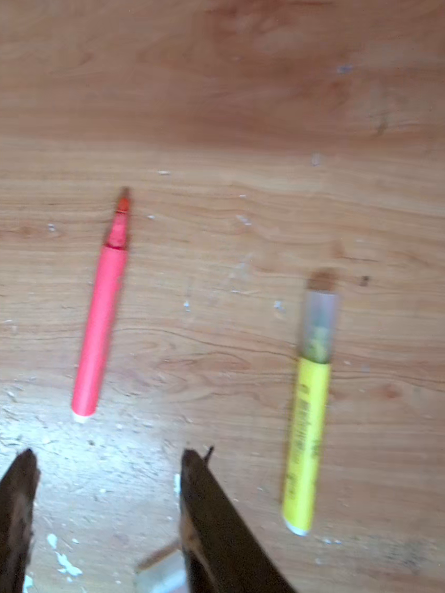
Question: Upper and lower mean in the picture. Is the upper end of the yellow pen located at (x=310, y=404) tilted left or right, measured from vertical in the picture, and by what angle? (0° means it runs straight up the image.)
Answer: 6 degrees right

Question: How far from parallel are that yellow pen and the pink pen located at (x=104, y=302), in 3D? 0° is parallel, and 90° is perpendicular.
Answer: 9 degrees

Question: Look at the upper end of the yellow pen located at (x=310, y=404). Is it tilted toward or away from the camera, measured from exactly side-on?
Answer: toward the camera

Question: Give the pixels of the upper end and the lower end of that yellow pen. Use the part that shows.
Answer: (x=323, y=290) and (x=295, y=533)

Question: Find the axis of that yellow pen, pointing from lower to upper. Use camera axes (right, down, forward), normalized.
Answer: [0.09, -0.98, -0.17]

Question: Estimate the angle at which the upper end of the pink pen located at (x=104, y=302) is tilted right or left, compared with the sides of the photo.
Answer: 11 degrees right

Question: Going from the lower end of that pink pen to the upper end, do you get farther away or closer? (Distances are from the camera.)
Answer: closer

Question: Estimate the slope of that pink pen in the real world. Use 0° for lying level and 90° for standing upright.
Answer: 1 degree

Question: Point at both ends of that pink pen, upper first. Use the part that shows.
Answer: (x=126, y=189) and (x=80, y=422)

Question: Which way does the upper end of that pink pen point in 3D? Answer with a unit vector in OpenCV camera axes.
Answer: [0.25, -0.96, -0.14]

